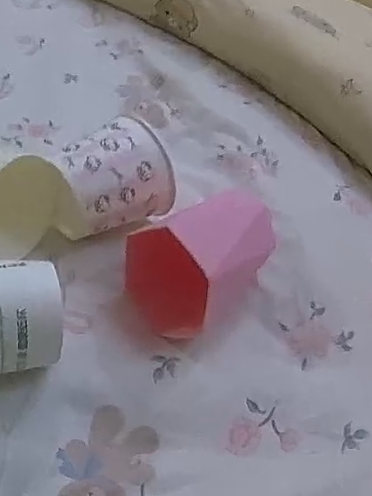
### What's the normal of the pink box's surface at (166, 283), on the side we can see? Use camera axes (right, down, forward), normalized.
[-0.59, 0.33, -0.74]

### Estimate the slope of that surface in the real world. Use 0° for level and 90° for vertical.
85 degrees

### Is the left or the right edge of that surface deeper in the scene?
left

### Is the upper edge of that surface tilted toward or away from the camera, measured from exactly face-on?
toward

